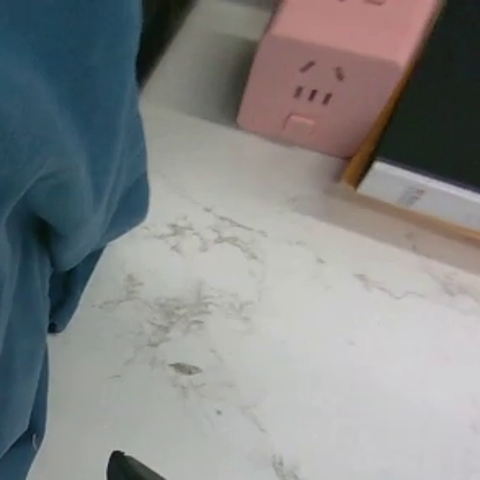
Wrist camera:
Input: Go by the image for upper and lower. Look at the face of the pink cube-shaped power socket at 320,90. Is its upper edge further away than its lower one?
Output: no
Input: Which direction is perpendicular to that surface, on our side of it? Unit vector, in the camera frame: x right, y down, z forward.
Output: x=-0.31, y=0.75, z=-0.58
